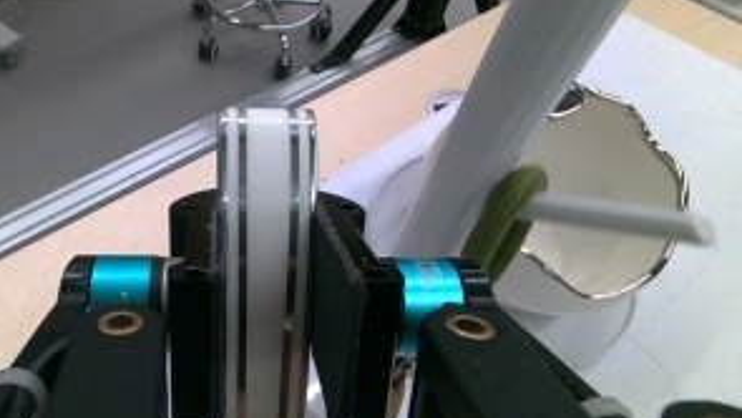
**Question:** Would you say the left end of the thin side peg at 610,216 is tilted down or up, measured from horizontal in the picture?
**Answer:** Up.

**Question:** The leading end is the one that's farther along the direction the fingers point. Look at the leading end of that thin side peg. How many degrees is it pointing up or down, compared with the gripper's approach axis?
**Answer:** Down by 6°.

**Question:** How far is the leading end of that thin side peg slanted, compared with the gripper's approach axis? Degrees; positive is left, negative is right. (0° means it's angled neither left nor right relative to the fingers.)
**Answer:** 34

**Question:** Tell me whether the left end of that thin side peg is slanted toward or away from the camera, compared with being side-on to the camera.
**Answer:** Away.

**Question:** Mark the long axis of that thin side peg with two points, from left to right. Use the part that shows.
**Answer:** 521,203 and 717,232

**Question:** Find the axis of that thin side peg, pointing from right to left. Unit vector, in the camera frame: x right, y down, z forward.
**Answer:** (-0.76, -0.16, 0.63)

